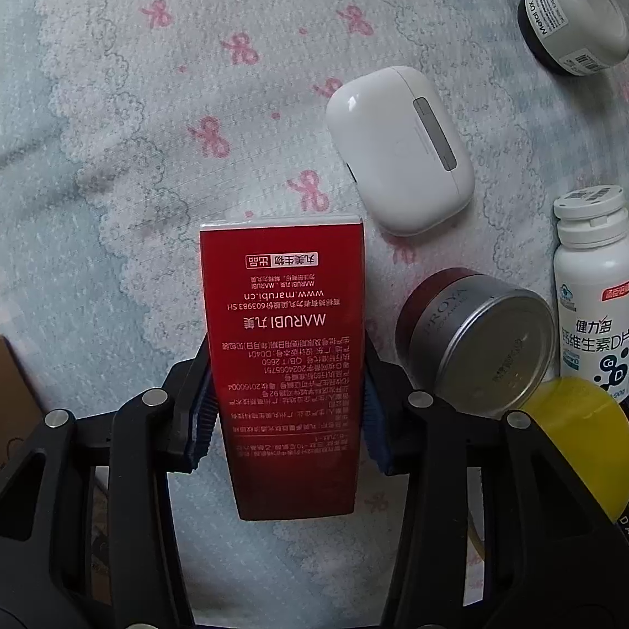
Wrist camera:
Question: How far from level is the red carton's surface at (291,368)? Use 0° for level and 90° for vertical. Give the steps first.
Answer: Normal (right, down, forward): x=0.10, y=0.27, z=-0.96
Up: x=0.13, y=0.29, z=-0.95
Result: 2°

